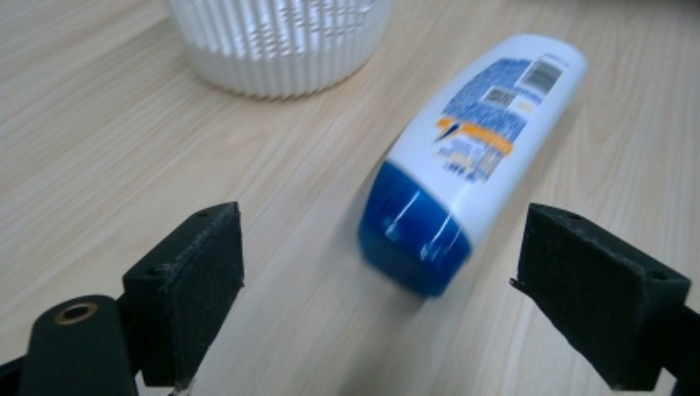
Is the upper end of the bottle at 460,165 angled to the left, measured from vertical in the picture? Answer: Nope.
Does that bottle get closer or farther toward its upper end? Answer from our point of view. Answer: Farther.
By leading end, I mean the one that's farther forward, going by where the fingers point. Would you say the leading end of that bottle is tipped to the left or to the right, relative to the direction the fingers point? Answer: Right.
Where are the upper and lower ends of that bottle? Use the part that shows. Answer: 544,33 and 389,277
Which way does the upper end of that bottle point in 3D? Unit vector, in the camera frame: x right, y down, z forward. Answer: (0.56, -0.71, 0.43)
